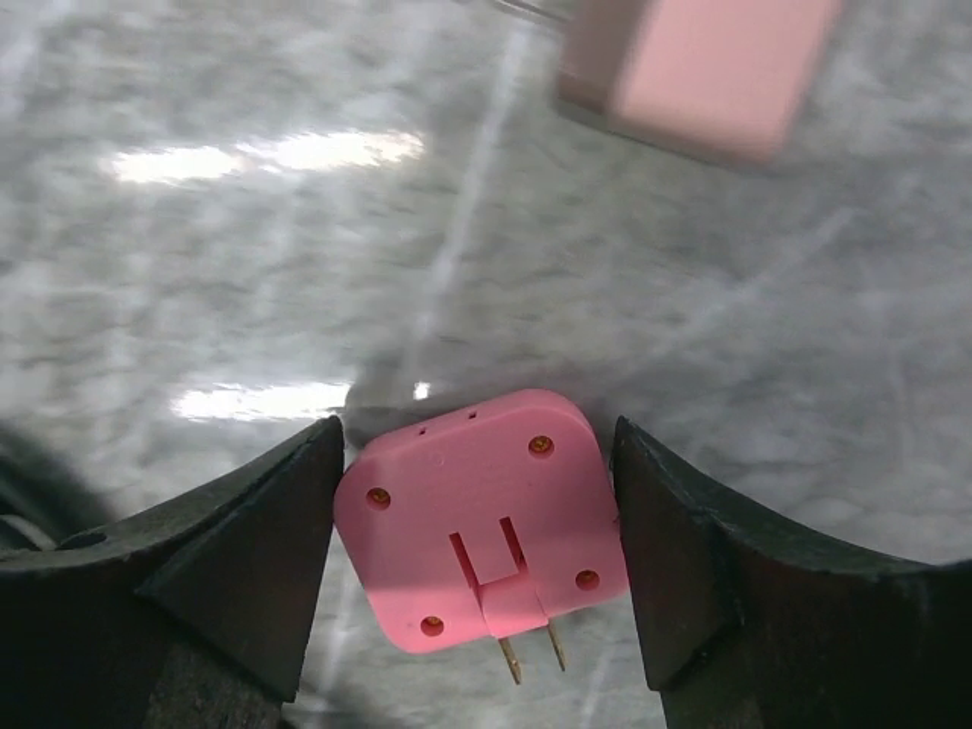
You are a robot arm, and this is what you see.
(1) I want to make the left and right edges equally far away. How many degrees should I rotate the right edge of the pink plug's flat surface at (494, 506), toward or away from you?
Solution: Turn it 3 degrees away from me
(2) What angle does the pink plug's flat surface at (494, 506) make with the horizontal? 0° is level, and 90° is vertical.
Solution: 2 degrees
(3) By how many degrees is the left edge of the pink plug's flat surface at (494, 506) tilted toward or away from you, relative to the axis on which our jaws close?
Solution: 1 degree away
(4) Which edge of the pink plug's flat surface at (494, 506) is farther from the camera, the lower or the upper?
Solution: Lower
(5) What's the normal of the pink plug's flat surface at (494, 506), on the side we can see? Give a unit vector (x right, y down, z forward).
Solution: [-0.05, 0.28, -0.96]
